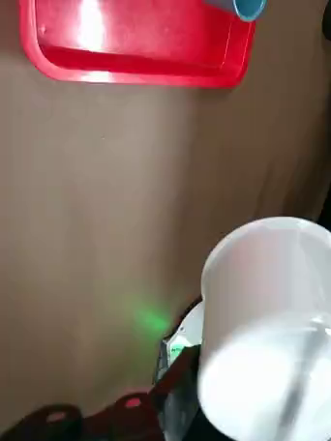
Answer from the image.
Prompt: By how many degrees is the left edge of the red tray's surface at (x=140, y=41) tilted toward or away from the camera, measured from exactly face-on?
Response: Toward by 40°

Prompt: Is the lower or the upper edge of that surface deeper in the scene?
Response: Lower

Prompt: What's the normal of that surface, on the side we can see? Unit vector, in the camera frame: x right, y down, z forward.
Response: [0.68, 0.43, -0.59]

